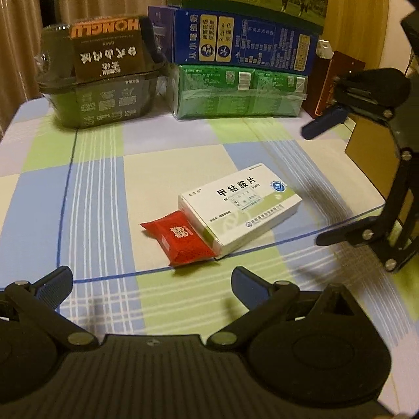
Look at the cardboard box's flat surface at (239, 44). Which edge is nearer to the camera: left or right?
left
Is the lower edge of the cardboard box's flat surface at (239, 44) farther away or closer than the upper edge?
farther away
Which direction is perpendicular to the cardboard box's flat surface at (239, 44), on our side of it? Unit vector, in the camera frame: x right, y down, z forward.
[0.32, 0.74, -0.59]
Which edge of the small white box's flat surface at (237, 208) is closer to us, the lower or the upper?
lower
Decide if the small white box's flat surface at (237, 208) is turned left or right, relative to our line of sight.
right
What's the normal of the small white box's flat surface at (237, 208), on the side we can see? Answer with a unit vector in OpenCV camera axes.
[0.17, -0.64, -0.75]
